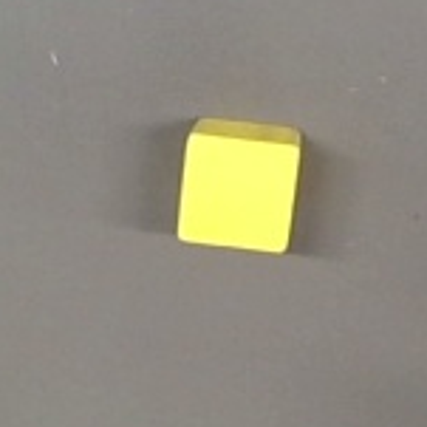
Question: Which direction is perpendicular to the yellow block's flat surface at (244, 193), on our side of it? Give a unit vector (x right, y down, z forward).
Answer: x=-0.05, y=0.21, z=-0.98

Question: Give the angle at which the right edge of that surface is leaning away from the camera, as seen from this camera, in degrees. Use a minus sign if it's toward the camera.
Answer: -1

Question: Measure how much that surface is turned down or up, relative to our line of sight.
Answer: down by 11 degrees

